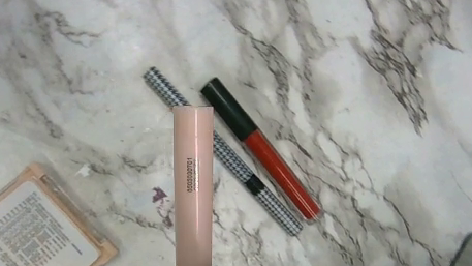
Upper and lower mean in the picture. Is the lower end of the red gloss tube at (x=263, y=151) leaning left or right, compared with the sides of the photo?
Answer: Right.
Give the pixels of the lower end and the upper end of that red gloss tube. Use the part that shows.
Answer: (x=315, y=218) and (x=208, y=82)
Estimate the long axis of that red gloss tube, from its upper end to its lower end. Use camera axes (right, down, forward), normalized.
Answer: [0.63, 0.78, 0.02]
